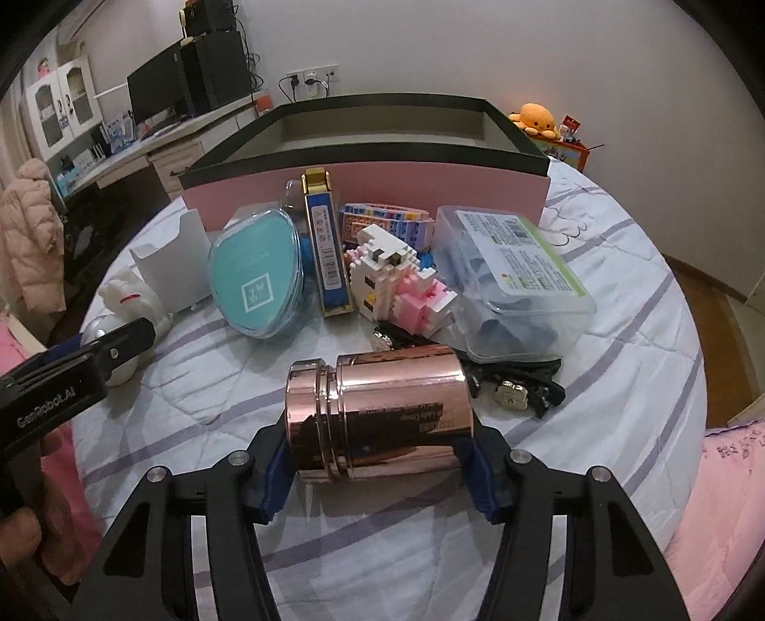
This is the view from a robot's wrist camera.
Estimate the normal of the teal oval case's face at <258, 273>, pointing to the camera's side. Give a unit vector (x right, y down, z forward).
(-0.11, -0.38, -0.92)
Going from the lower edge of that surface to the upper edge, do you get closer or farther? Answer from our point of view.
Farther
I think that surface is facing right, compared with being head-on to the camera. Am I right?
No
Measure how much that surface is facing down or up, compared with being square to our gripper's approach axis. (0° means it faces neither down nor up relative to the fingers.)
Up by 34°
